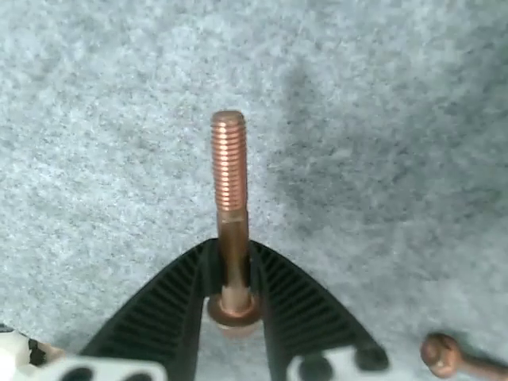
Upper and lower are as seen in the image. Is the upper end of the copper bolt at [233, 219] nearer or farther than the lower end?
nearer
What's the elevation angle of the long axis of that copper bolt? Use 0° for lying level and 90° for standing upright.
1 degree
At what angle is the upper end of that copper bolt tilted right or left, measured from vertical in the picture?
3 degrees left
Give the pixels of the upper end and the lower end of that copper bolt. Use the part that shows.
[227, 110] and [239, 335]
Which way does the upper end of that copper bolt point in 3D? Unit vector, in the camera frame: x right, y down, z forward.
x=-0.01, y=-0.86, z=-0.52
